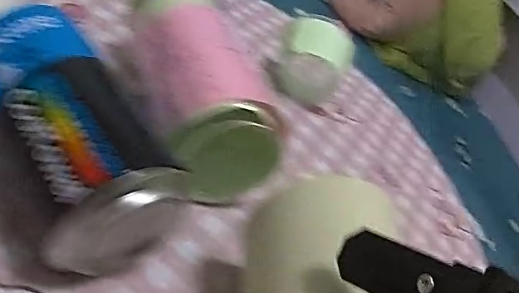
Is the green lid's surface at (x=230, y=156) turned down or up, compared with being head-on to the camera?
down
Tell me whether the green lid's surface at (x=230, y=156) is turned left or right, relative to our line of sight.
right
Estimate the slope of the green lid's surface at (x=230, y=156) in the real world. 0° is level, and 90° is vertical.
87 deg
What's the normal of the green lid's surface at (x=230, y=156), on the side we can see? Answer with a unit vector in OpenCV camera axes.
x=0.35, y=0.68, z=-0.64
